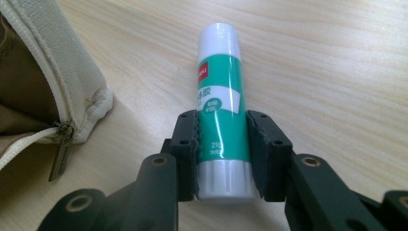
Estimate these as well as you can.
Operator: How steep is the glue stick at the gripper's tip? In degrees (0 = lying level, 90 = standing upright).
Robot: 3°
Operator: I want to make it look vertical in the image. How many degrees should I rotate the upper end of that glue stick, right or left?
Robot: 0°
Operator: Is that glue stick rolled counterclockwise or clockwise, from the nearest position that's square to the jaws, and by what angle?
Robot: 2° clockwise
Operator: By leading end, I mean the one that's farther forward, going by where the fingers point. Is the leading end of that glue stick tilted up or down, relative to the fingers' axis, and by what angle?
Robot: 47° up
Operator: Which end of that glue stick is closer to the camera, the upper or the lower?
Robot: lower
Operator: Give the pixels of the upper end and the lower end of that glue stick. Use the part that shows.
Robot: (220,23) and (221,203)
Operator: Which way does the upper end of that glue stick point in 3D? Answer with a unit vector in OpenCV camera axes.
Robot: [0.03, -0.90, 0.43]
